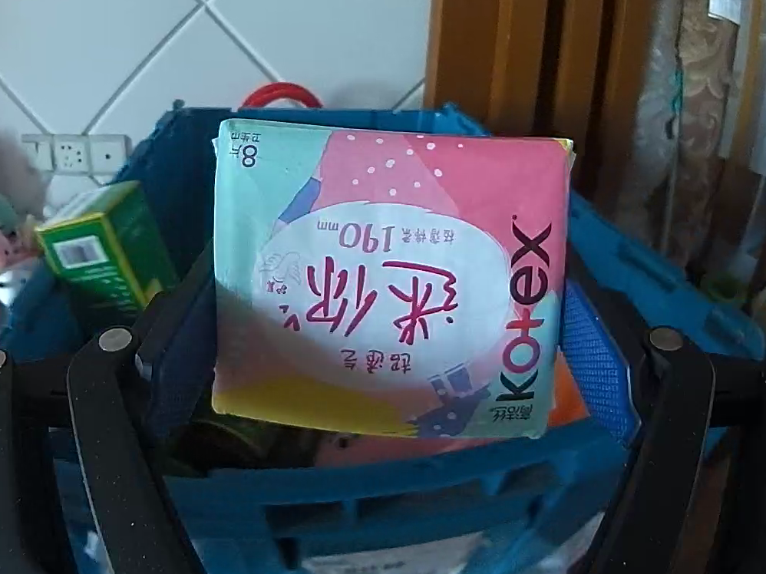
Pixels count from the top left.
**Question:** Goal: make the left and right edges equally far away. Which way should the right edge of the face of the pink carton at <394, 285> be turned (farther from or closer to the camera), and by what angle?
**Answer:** turn it 1° farther from the camera

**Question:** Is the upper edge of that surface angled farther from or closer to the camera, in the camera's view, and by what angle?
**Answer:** 7° closer to the camera

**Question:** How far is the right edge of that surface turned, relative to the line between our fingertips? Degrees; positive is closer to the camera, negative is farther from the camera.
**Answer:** 1

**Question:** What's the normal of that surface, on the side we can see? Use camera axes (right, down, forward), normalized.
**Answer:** (-0.04, 0.12, -0.99)

